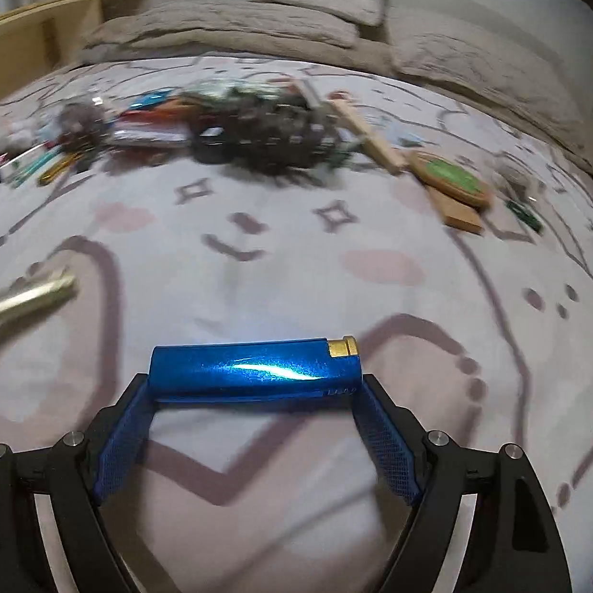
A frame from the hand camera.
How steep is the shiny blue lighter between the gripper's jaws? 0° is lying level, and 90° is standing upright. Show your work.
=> Ends: left <148, 376>; right <361, 365>
Axis, right to left (right, down, forward): [-0.99, 0.06, -0.12]
Up: [0.11, -0.60, -0.79]
Result: 3 deg.
